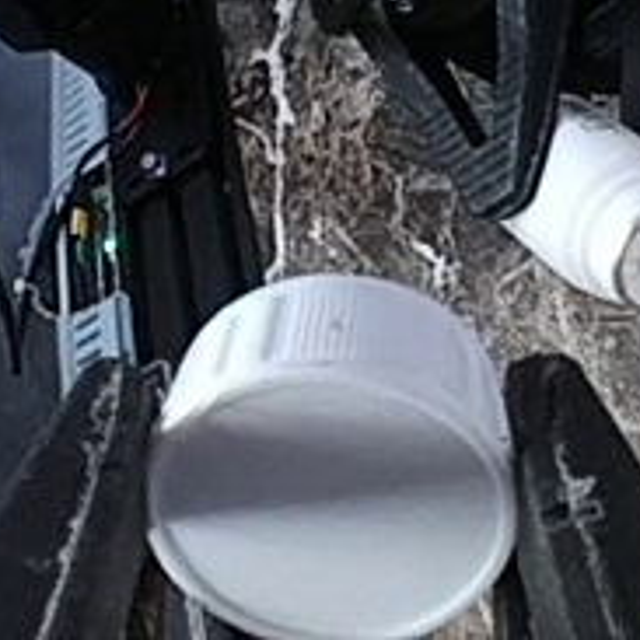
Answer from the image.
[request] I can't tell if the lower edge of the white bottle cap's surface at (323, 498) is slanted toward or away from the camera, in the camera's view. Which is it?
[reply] away
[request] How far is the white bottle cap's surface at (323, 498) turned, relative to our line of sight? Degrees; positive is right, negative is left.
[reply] -10
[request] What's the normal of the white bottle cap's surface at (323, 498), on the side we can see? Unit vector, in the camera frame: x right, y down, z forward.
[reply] x=-0.13, y=0.55, z=-0.82
